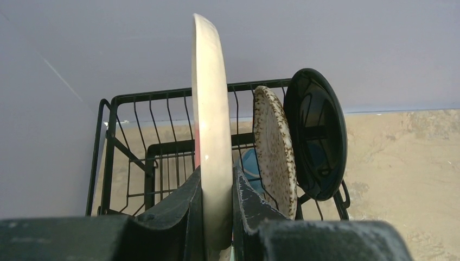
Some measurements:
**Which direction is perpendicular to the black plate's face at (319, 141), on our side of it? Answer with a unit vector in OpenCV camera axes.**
[-0.98, 0.08, -0.20]

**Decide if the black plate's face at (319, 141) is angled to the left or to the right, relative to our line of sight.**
To the left.

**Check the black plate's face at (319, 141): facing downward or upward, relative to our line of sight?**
Downward.

